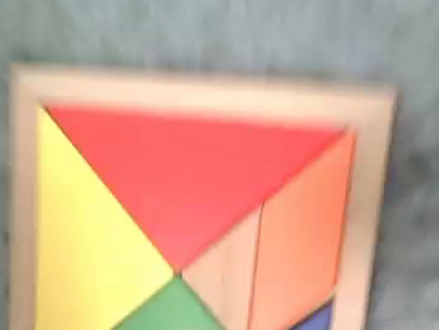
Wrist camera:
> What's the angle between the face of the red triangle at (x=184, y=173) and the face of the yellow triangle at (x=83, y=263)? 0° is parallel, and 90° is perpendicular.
1°
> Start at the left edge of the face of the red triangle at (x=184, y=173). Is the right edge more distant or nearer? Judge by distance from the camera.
nearer
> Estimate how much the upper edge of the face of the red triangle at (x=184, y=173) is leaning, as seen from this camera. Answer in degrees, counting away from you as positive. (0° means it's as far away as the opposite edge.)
1
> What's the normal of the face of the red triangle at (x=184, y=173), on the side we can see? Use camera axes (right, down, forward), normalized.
x=-0.26, y=-0.03, z=-0.96
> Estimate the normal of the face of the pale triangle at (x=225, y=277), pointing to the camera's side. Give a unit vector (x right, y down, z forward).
x=-0.26, y=-0.01, z=-0.96
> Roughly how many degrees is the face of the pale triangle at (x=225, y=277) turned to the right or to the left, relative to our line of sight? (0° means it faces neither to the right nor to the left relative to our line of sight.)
left by 15°
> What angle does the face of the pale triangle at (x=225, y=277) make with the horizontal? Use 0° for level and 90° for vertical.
0°
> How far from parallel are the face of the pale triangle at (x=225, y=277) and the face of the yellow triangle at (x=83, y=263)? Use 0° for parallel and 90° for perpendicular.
0°
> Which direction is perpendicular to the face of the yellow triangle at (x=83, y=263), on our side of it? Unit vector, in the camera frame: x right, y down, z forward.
x=-0.27, y=-0.02, z=-0.96
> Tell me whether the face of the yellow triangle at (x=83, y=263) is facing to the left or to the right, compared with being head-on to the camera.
left
